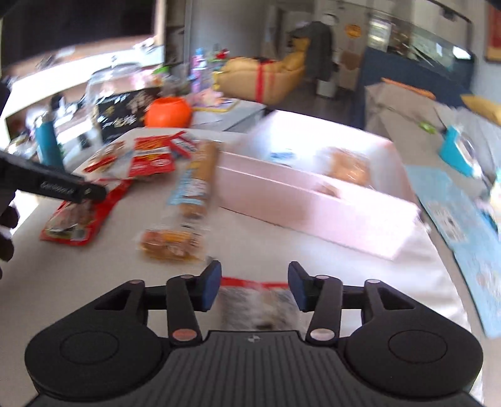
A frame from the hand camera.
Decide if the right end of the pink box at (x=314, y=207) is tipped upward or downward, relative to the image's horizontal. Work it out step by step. Ends: right (x=411, y=238); left (x=214, y=178)
Result: Down
